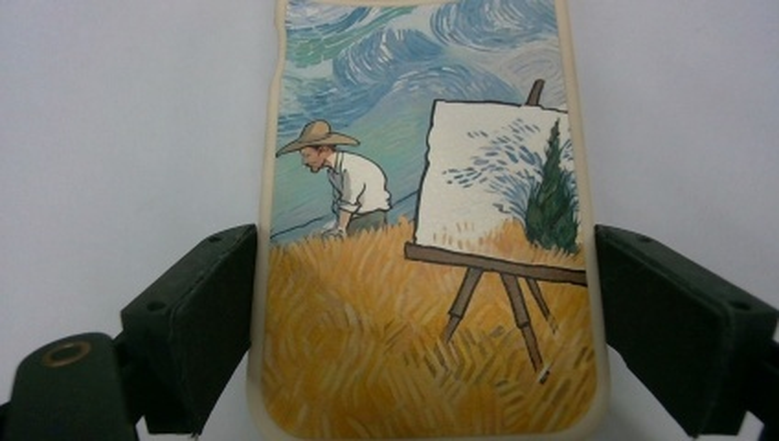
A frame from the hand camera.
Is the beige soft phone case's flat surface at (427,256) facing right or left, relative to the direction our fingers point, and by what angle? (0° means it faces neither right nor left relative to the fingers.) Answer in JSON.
{"direction": "left", "degrees": 3}
